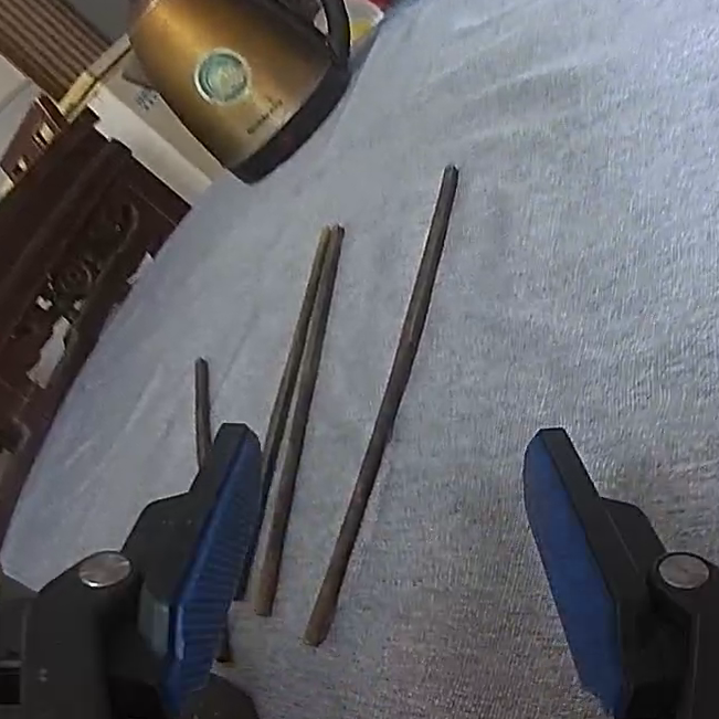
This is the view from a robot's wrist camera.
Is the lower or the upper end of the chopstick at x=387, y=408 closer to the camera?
Lower
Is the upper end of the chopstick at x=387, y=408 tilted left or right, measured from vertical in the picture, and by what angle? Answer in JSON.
{"direction": "right", "degrees": 17}
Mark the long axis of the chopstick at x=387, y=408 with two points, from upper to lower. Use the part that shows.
x=458, y=167 and x=313, y=647
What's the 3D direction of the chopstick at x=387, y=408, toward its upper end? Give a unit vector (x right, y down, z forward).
x=0.28, y=-0.82, z=0.50
